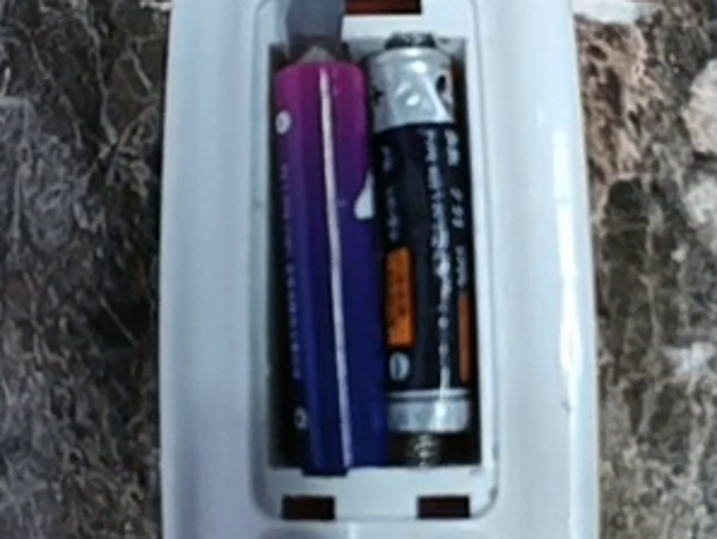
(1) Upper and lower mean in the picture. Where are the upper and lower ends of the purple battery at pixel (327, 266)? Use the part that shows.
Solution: (318, 60) and (338, 473)
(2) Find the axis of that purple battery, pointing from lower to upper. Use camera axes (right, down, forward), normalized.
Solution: x=-0.05, y=-0.99, z=0.10
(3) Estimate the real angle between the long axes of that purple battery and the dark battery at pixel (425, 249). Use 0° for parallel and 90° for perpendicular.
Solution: 1 degree
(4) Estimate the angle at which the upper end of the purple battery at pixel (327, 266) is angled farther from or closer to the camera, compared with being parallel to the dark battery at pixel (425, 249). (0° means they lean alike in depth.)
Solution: closer to the camera by 1 degree
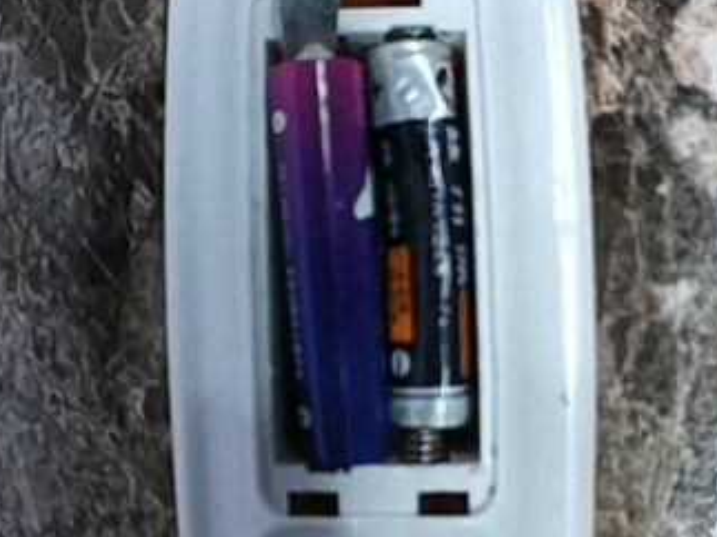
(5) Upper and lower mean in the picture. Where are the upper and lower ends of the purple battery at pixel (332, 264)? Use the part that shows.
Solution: (313, 60) and (354, 468)
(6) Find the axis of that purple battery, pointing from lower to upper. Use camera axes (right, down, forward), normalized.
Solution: x=-0.10, y=-0.99, z=-0.02
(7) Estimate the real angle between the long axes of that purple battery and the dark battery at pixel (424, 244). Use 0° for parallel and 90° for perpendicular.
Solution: 3 degrees
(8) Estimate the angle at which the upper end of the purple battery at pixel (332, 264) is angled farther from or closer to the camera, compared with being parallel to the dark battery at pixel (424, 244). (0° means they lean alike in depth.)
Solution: closer to the camera by 1 degree
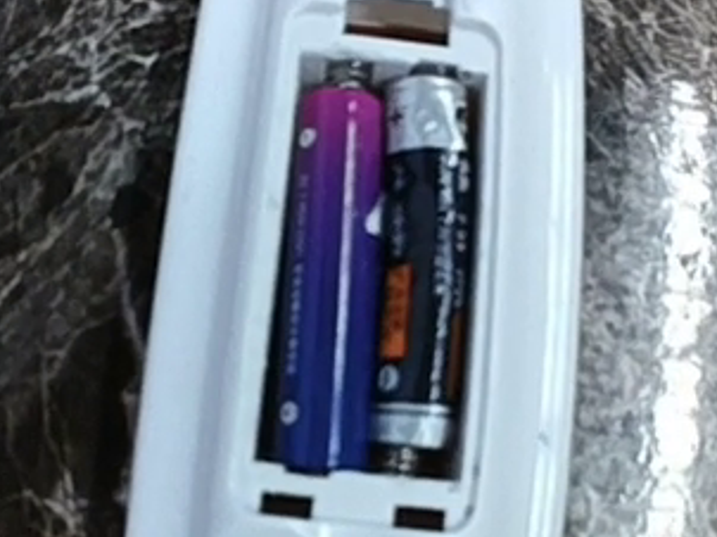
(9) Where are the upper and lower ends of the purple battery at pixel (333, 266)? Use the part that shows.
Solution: (343, 60) and (321, 472)
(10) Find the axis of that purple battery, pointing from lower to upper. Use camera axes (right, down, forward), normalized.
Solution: x=0.05, y=-0.97, z=0.24
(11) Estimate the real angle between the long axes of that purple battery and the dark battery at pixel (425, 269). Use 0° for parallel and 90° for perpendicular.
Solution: 1 degree
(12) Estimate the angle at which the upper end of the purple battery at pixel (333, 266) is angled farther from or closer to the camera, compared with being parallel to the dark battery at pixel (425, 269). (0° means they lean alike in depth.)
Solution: farther from the camera by 1 degree
